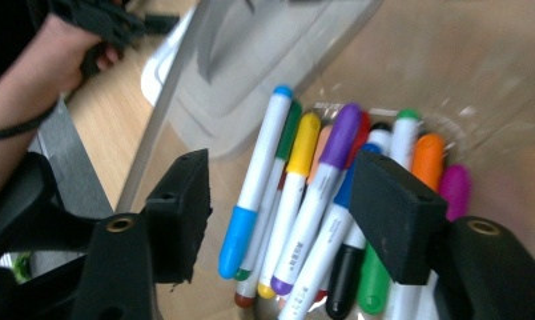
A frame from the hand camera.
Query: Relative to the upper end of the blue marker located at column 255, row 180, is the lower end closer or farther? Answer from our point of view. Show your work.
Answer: Ends: lower column 225, row 278; upper column 284, row 86
Axis, upper to lower (right, down, forward): x=-0.28, y=0.93, z=-0.24
Result: closer
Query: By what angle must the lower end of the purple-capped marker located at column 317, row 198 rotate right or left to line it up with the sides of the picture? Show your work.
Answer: Ends: lower column 277, row 293; upper column 355, row 104
Result: turn it 22 degrees right
